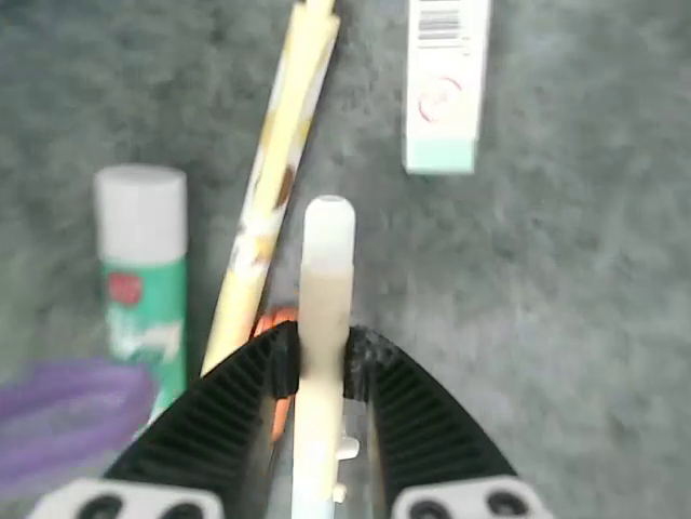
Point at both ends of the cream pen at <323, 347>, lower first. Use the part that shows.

<316, 518> and <328, 195>

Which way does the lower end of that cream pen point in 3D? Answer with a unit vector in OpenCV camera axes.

(-0.05, 0.97, 0.23)

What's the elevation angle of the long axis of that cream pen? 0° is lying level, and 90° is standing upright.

8°

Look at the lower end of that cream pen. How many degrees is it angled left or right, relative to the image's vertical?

left by 2°

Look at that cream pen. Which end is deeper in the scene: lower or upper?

the lower end

